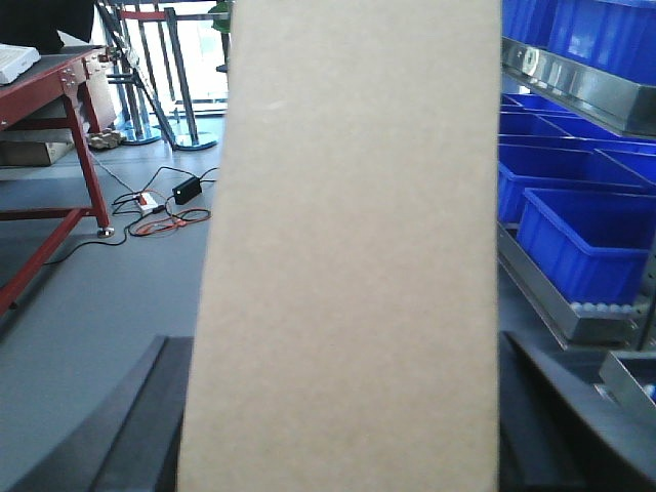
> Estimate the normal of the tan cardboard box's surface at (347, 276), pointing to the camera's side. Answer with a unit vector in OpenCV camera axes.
[-0.02, -0.17, -0.99]
